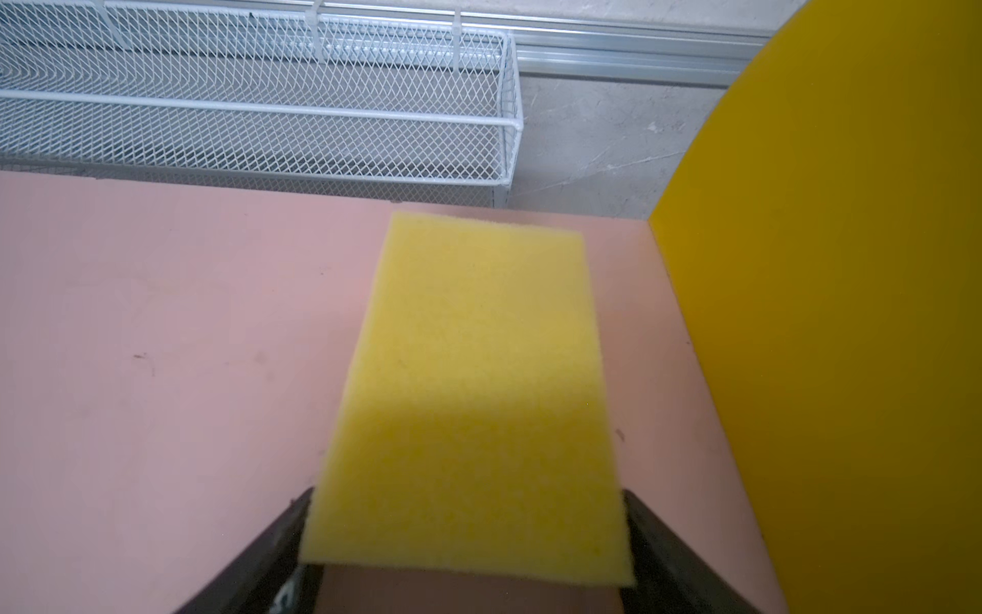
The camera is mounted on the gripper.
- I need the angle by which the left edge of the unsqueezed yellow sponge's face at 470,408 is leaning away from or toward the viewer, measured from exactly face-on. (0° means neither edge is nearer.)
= 4° toward
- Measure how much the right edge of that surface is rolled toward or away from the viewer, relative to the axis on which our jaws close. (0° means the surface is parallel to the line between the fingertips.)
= 3° away
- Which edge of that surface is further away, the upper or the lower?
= Upper
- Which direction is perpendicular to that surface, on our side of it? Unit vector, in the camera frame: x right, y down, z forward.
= (0.11, -0.57, -0.81)
